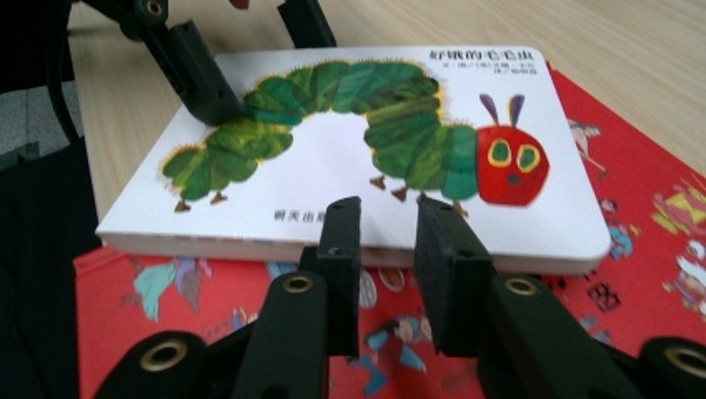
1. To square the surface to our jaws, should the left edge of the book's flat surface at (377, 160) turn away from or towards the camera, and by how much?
Turn it 6 degrees towards the camera.
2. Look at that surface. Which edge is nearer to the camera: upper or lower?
Lower.
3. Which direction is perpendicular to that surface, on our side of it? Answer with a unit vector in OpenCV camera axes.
(-0.09, -0.59, -0.81)
